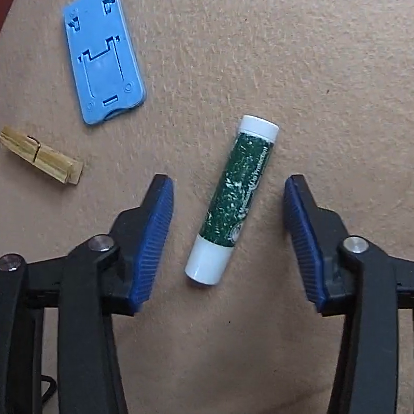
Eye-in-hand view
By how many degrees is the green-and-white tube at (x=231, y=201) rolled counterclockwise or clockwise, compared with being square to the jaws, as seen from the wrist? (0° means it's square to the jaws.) 23° CW
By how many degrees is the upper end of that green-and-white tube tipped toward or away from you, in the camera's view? 8° toward
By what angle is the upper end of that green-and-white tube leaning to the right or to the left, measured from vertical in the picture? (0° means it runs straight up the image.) 22° right
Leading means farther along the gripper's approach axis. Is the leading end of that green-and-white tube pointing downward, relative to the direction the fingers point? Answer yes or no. no
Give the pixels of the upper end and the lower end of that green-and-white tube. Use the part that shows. (x=263, y=119) and (x=198, y=282)
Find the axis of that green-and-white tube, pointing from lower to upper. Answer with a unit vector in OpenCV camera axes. x=0.36, y=-0.92, z=-0.16
